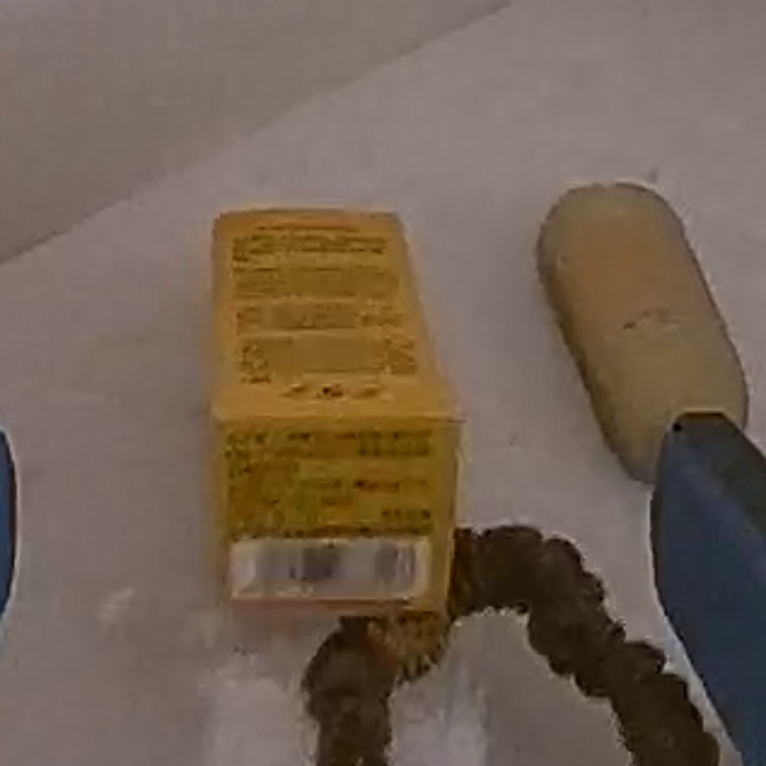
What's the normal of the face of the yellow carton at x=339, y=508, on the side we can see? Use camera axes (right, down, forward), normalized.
[-0.02, 0.45, -0.89]
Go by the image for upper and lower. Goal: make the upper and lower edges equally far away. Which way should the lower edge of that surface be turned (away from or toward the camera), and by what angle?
Turn it toward the camera by 31 degrees.
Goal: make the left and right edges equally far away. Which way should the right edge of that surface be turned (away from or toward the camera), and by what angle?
Turn it away from the camera by 3 degrees.
